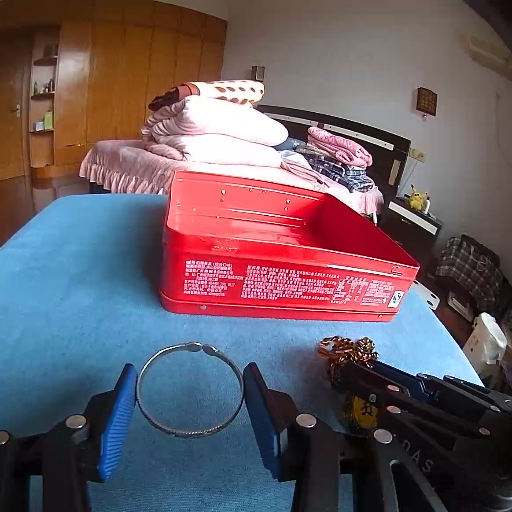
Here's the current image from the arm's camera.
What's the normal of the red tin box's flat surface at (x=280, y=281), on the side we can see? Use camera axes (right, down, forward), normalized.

(0.22, 0.47, -0.86)

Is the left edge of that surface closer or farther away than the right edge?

closer

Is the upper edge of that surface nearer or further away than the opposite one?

nearer

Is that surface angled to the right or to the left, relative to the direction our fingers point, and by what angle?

1° to the right

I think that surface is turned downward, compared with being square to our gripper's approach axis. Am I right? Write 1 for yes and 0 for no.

1

